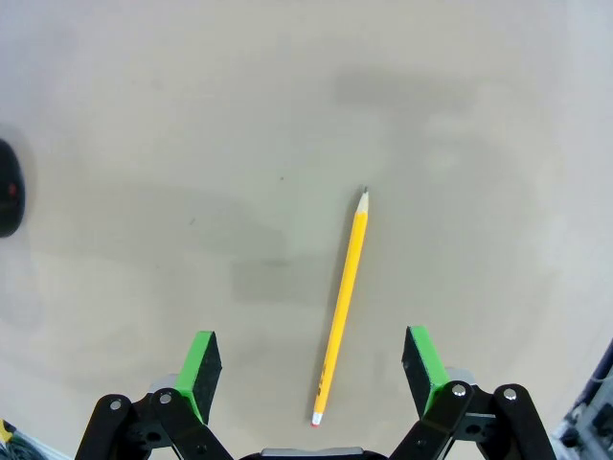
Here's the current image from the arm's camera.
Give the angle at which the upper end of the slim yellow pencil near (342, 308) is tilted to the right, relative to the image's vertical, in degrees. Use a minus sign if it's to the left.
12
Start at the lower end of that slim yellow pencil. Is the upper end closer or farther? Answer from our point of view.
Closer.
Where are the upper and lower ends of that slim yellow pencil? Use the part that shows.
(366, 188) and (314, 426)
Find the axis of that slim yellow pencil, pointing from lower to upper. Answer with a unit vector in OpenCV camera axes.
(0.15, -0.95, -0.28)
